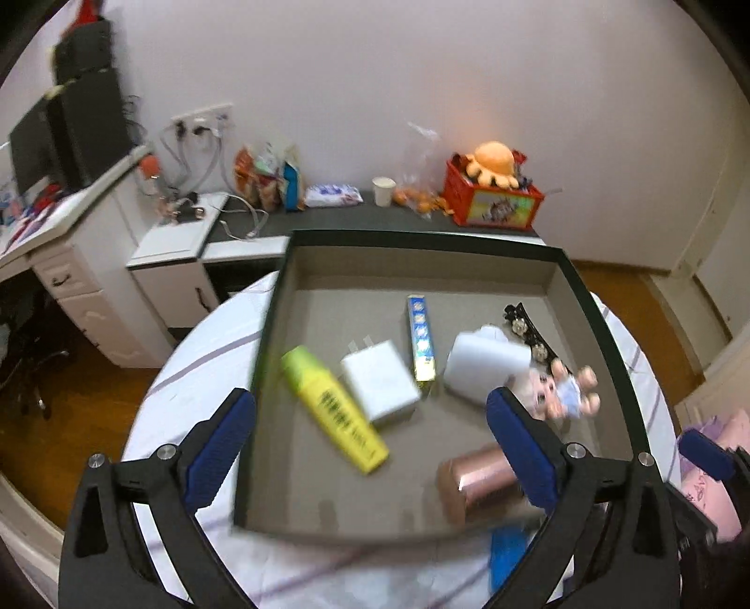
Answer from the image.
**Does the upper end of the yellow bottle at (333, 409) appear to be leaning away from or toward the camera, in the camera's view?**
away

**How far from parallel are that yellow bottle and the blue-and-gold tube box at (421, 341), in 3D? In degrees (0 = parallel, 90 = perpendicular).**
41 degrees

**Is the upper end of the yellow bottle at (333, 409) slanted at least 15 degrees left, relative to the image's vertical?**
yep

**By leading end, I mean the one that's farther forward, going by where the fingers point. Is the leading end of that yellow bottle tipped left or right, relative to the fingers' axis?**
left

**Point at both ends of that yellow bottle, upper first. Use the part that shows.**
(289, 350) and (380, 466)

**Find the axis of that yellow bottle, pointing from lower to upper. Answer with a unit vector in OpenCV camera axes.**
x=-0.64, y=-0.66, z=0.40

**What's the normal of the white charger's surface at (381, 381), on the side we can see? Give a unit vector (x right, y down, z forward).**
x=0.05, y=-0.62, z=-0.78

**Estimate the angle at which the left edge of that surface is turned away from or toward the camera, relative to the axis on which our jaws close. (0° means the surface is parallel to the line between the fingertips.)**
1 degree toward

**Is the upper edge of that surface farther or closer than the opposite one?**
farther

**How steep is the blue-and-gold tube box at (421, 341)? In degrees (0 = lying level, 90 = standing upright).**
1 degree

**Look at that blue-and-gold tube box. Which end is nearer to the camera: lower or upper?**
lower

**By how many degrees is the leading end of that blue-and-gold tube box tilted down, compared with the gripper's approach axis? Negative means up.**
-34

